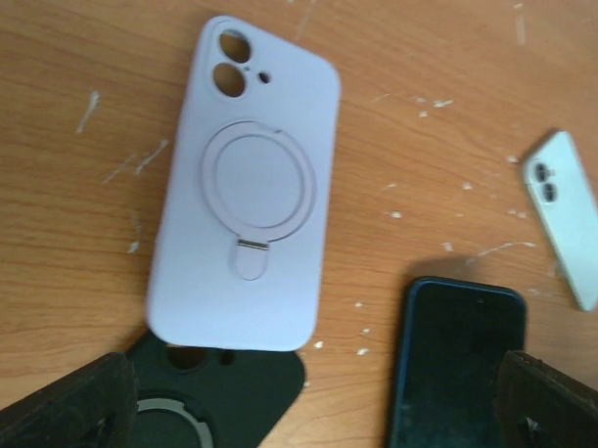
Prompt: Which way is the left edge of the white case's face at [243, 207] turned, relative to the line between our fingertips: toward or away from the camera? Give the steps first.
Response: Normal (right, down, forward): (0.48, -0.15, -0.87)
Line between the fingertips: (1.00, -0.01, -0.04)
Result: Toward

